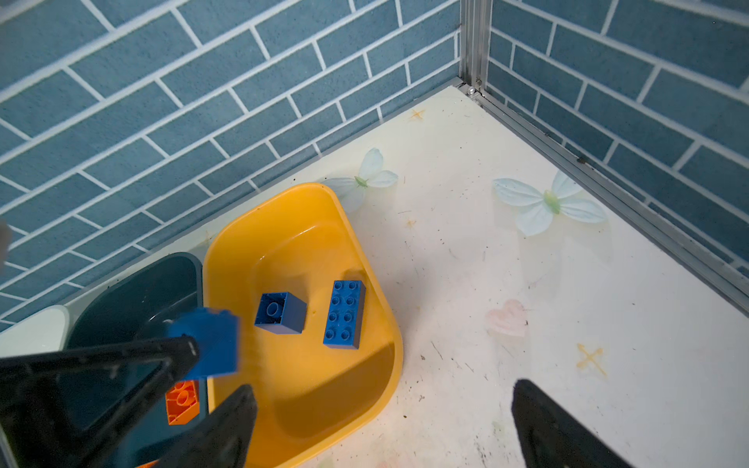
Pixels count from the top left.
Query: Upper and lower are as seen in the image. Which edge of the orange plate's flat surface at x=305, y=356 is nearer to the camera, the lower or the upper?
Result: Lower.
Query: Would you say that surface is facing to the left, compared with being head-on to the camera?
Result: Yes.
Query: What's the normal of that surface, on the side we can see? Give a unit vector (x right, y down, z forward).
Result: (-0.25, -0.53, -0.81)
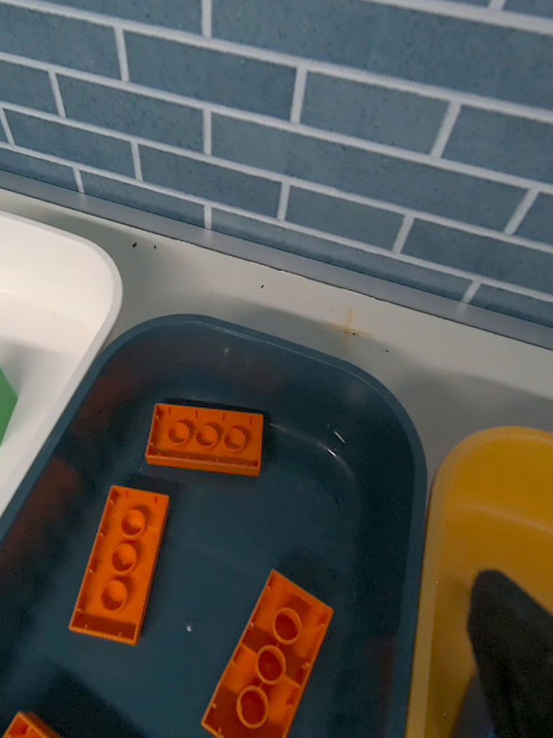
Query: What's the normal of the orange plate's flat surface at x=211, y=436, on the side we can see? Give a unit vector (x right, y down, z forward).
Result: (0.10, -0.43, -0.90)
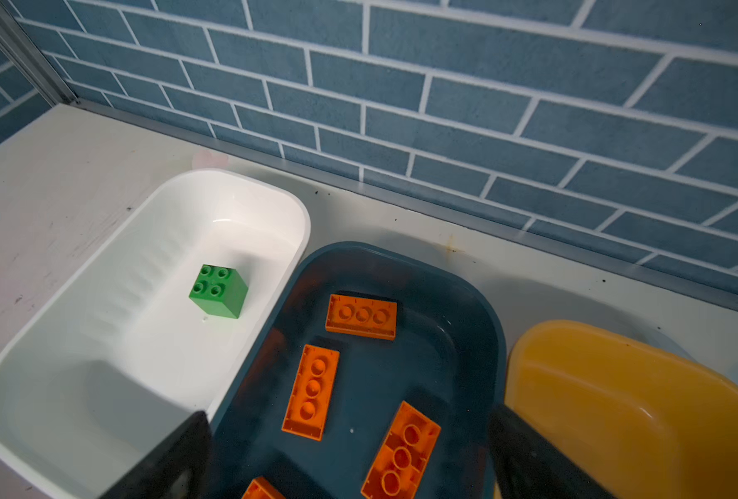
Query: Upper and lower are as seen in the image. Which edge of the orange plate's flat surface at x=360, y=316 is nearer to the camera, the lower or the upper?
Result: Lower.
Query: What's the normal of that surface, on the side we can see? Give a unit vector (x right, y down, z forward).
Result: (0.02, -0.42, -0.91)
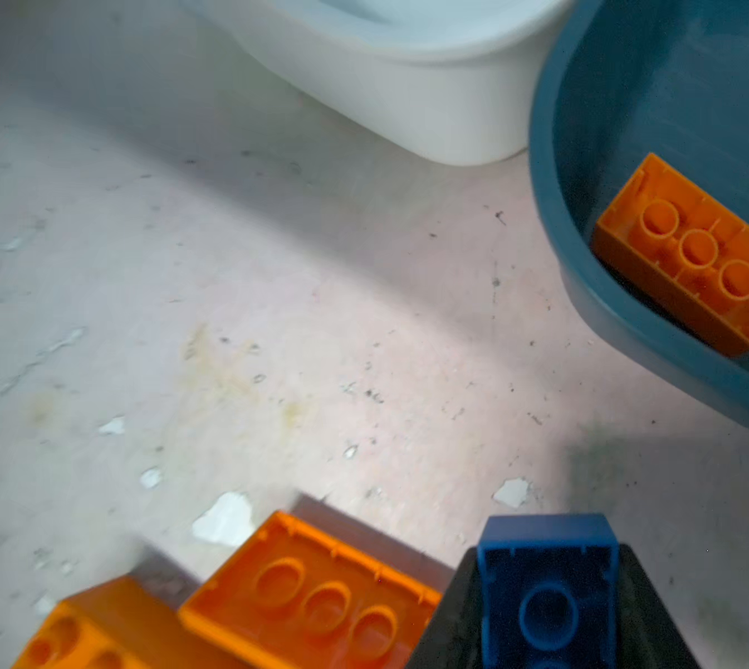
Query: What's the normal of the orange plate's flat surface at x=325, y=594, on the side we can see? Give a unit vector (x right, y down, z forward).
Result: (0.03, -0.74, -0.67)
